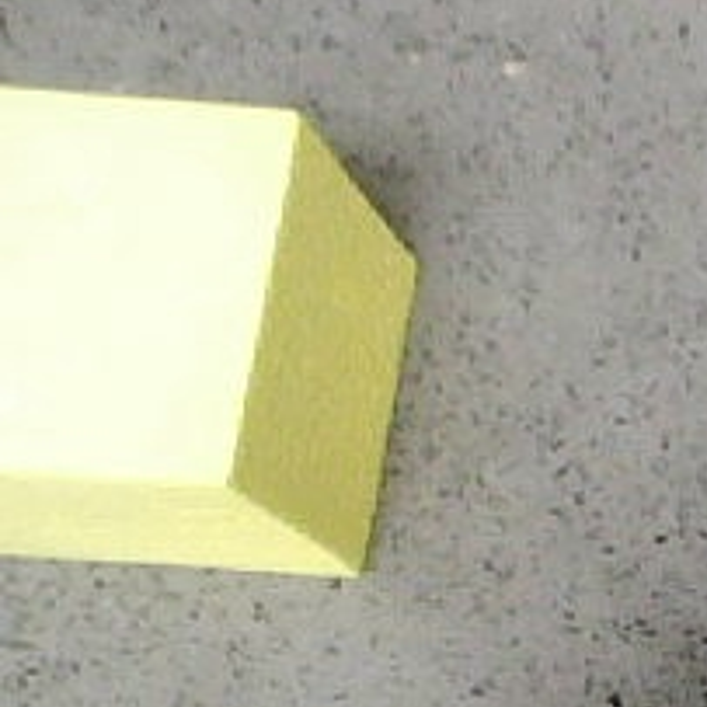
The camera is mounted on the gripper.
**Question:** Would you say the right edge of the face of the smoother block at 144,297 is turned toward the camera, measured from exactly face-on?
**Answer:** yes

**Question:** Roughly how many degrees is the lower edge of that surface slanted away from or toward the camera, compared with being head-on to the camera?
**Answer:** 23 degrees toward

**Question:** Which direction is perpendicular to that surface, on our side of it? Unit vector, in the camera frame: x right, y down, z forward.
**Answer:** x=-0.28, y=-0.34, z=-0.90

